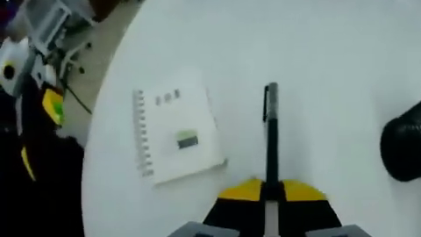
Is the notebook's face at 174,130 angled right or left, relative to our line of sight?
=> Left
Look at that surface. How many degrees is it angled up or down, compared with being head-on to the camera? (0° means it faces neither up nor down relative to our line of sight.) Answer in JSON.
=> {"direction": "up", "degrees": 19}
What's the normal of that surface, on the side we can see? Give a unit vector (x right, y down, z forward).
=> [-0.20, -0.37, -0.91]
